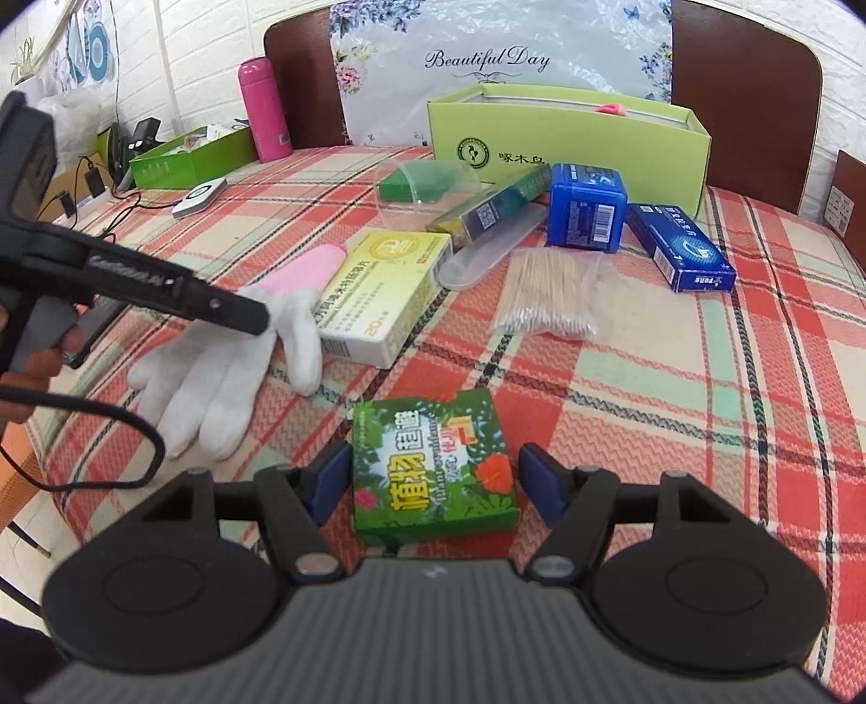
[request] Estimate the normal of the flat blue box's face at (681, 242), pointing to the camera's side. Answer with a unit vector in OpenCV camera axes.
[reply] (-0.10, -0.70, -0.71)
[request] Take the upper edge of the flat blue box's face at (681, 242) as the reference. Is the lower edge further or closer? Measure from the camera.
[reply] closer
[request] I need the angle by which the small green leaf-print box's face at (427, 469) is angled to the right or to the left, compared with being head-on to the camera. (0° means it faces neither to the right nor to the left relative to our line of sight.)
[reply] left by 4 degrees
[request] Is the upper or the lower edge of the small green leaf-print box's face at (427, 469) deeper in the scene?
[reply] upper
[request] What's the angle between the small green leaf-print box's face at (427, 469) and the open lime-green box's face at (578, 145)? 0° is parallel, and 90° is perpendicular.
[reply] 87 degrees
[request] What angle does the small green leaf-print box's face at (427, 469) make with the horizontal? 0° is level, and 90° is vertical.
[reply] 2 degrees
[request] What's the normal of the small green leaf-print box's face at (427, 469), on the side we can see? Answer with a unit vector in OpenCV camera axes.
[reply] (-0.05, -0.70, -0.71)
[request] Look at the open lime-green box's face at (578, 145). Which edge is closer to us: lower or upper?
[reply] upper
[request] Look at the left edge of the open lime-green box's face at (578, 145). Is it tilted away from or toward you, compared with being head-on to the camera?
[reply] away
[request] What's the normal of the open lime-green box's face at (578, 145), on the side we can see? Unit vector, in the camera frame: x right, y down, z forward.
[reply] (-0.44, 0.68, -0.58)
